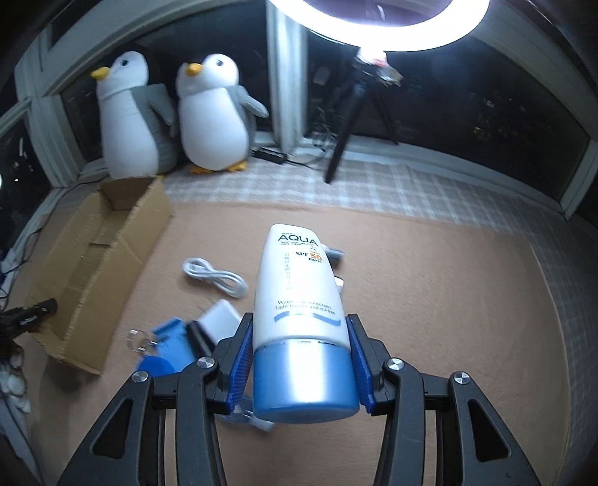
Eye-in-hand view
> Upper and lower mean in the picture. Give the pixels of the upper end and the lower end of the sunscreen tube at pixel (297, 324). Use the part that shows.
(290, 223) and (304, 423)
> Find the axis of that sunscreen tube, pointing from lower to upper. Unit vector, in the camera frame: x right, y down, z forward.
[-0.07, -0.67, 0.74]
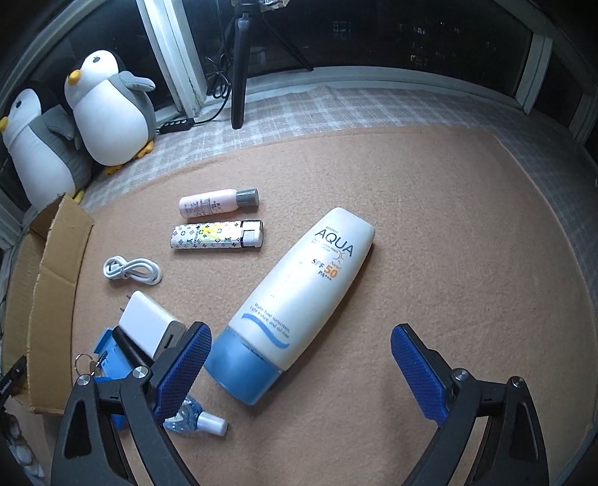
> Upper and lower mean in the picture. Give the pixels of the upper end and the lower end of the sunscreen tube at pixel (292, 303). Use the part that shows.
(357, 214) and (224, 389)
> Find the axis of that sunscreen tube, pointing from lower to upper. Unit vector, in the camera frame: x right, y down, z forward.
[0.58, -0.70, 0.42]
